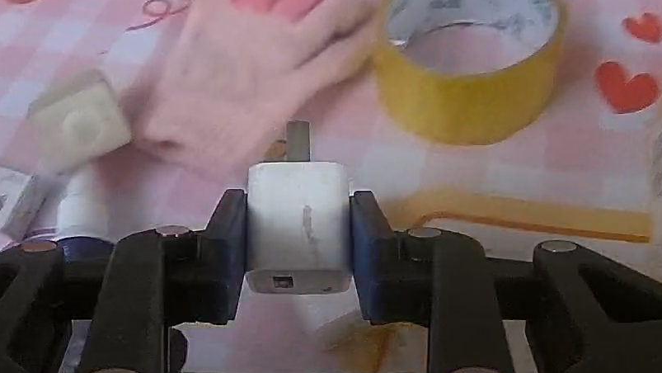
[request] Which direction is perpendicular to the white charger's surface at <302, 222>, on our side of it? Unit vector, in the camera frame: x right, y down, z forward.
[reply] x=0.04, y=-0.51, z=-0.86
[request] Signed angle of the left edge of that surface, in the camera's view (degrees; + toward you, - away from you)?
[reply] 0
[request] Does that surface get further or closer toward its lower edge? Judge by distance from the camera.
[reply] Closer.
